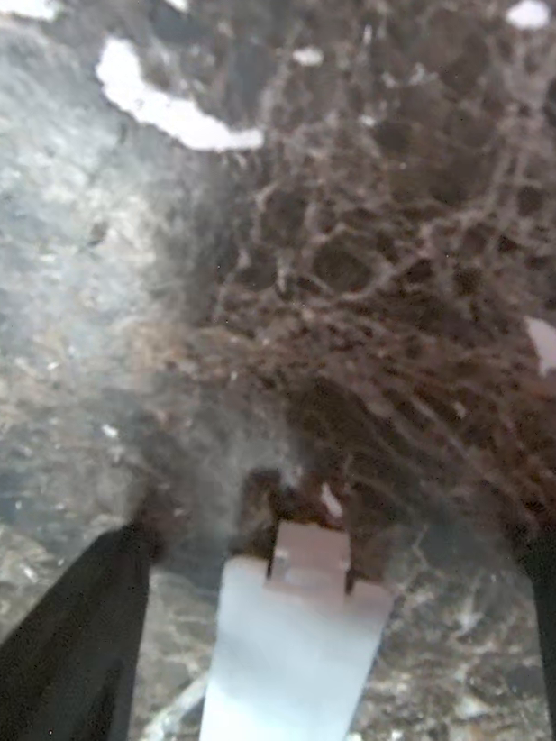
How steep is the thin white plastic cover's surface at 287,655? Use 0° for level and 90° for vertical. 4°
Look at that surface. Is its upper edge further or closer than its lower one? Closer
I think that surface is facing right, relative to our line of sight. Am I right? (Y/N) N
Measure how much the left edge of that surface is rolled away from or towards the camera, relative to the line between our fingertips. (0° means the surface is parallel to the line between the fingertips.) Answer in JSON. {"direction": "away", "degrees": 5}
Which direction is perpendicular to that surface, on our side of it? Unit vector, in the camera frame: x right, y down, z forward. x=-0.16, y=0.60, z=-0.78
